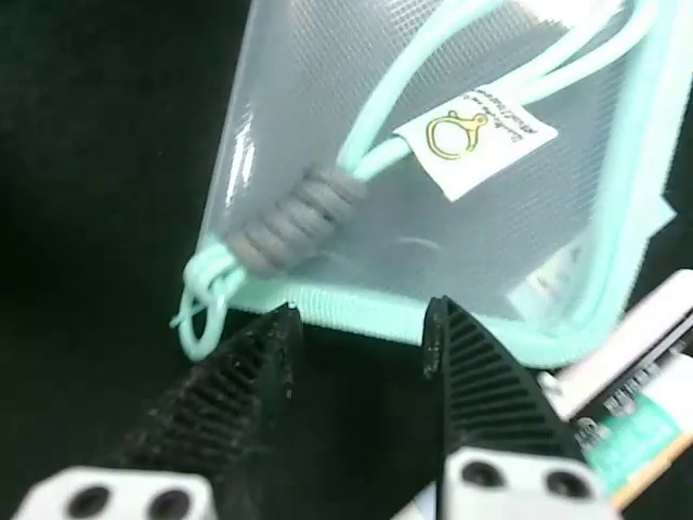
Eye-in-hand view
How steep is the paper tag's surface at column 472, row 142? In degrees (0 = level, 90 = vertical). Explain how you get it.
Normal (right, down, forward): [0.04, -0.15, -0.99]
Up: [0.13, 0.07, -0.99]
Result: 14°
